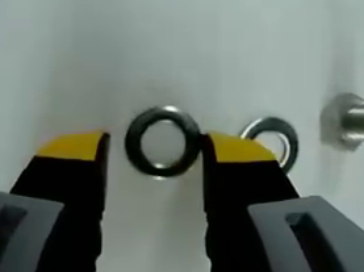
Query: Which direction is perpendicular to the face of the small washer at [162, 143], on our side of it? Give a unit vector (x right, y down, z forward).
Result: x=0.10, y=0.12, z=-0.99
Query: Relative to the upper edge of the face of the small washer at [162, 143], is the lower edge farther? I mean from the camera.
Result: yep
